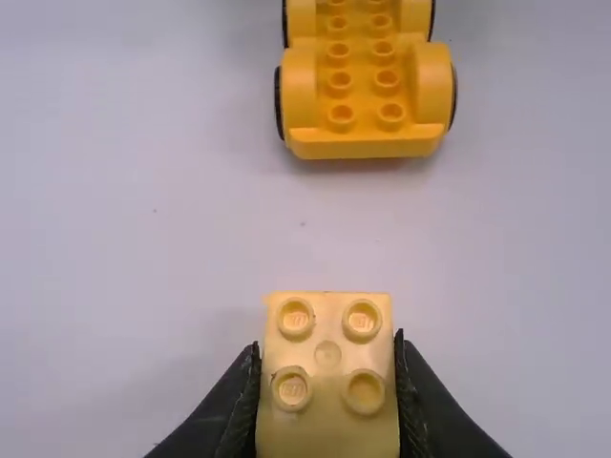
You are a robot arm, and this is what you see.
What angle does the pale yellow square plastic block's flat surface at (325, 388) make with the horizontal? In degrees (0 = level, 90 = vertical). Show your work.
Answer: Normal (right, down, forward): x=-0.04, y=-0.44, z=-0.90
Up: x=-0.06, y=-0.47, z=-0.88
Result: 3°.
